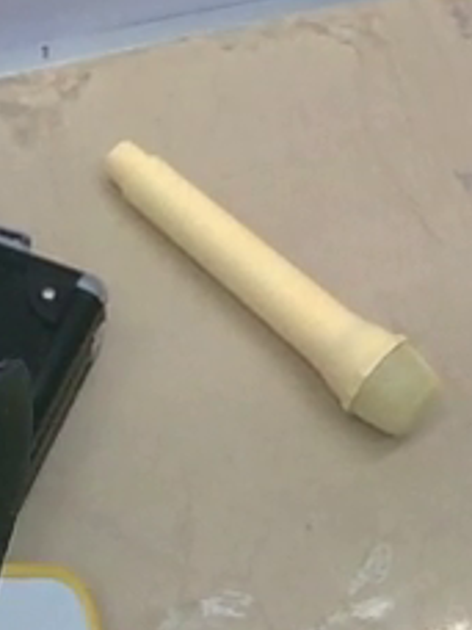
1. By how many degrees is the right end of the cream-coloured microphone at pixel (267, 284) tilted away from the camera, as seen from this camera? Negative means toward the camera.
-23
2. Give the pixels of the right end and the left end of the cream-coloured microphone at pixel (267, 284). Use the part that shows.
(420, 417) and (112, 149)
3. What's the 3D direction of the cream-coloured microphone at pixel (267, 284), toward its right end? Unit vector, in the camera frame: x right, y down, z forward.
(0.69, 0.62, -0.38)
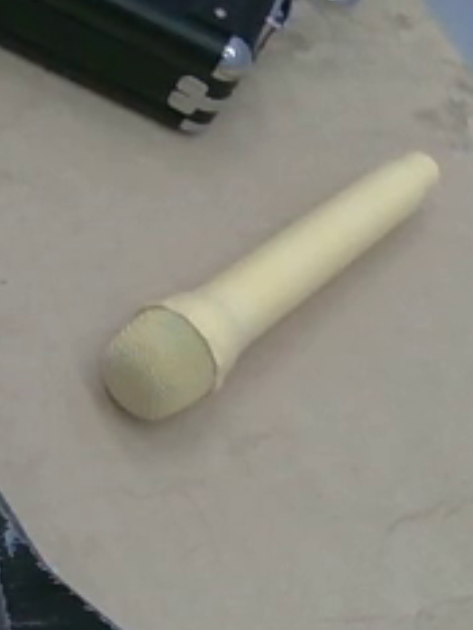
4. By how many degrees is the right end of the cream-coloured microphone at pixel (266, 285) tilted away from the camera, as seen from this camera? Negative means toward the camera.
48
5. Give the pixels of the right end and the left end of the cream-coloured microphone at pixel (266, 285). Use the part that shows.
(432, 159) and (114, 399)
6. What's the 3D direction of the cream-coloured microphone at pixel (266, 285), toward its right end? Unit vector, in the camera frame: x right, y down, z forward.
(0.57, -0.44, 0.69)
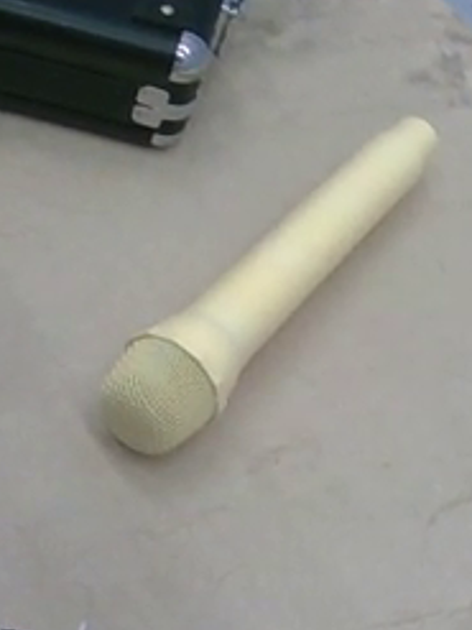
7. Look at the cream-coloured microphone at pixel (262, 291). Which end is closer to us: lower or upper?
lower
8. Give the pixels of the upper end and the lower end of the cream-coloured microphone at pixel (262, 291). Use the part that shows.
(428, 124) and (116, 438)
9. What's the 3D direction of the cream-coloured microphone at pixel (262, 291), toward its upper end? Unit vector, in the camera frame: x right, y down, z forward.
(0.52, -0.53, 0.67)
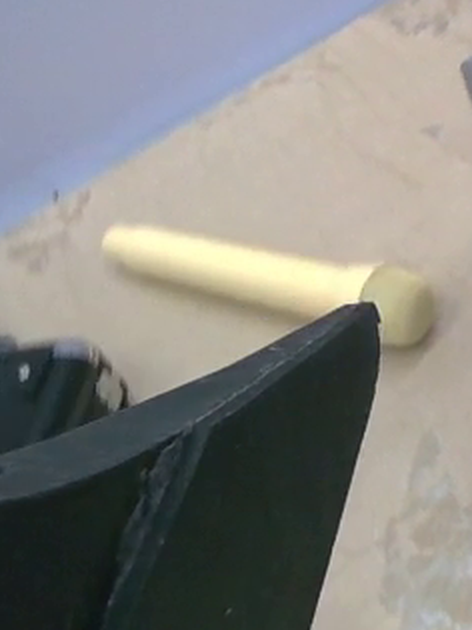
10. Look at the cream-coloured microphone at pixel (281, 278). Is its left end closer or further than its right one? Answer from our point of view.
further
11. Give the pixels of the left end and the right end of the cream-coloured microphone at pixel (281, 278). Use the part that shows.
(100, 247) and (437, 305)
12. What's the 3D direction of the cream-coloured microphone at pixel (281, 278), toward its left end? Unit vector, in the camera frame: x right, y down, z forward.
(-0.73, -0.18, 0.66)
